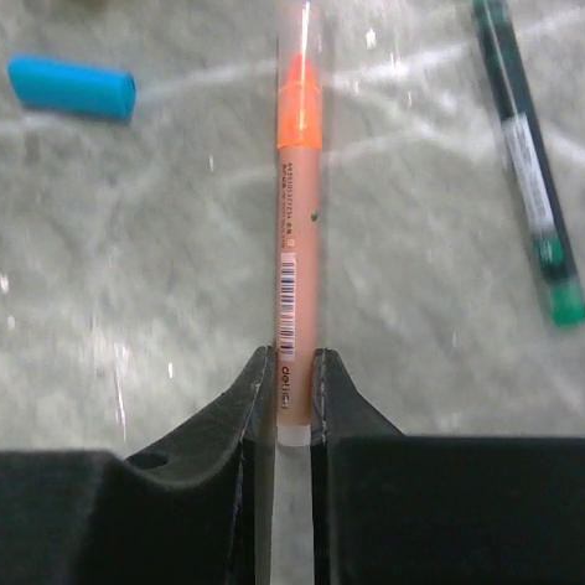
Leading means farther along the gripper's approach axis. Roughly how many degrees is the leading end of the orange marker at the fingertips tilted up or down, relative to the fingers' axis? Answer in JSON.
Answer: {"direction": "up", "degrees": 42}
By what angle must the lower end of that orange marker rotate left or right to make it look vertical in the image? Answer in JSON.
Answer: {"turn": "right", "degrees": 1}
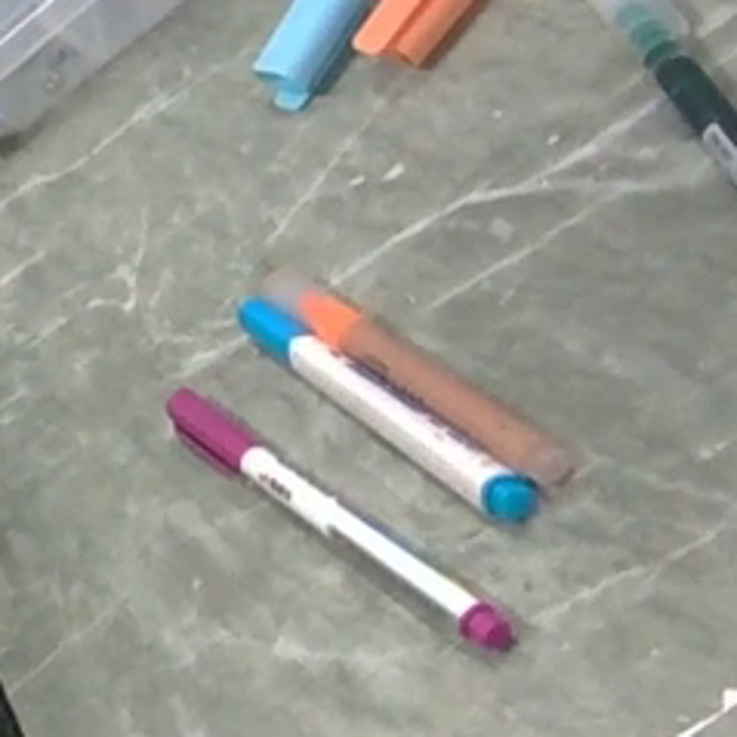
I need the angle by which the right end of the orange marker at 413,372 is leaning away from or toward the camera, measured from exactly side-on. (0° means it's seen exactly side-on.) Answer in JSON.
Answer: {"direction": "toward", "degrees": 41}
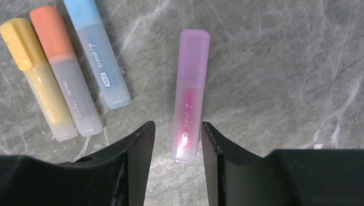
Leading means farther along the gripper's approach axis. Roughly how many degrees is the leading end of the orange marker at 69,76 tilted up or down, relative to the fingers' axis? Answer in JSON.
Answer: {"direction": "up", "degrees": 53}
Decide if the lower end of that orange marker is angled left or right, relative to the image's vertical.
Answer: Right
